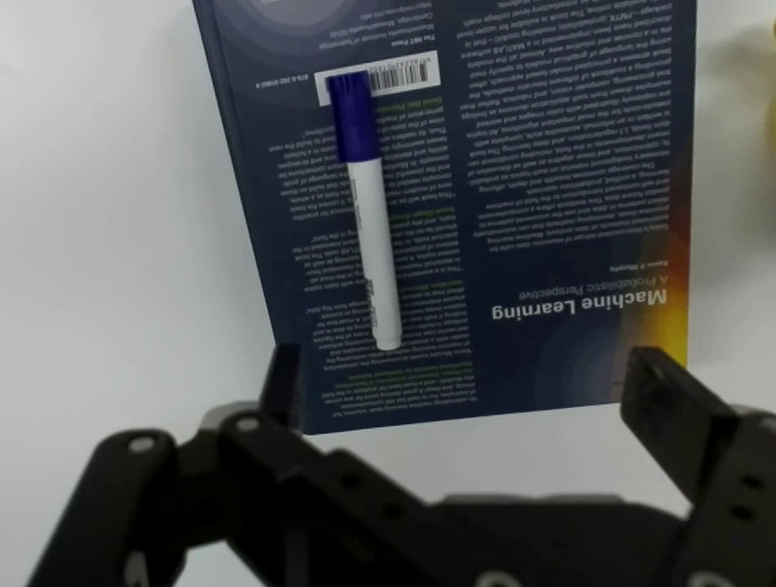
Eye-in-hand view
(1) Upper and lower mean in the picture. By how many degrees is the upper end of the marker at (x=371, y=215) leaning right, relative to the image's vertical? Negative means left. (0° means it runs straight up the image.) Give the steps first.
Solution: Ends: upper (x=347, y=73); lower (x=393, y=349)
Result: -9
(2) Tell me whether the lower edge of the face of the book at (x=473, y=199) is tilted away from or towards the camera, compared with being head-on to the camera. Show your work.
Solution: Normal (right, down, forward): (-0.02, 0.36, -0.93)
Result: Away
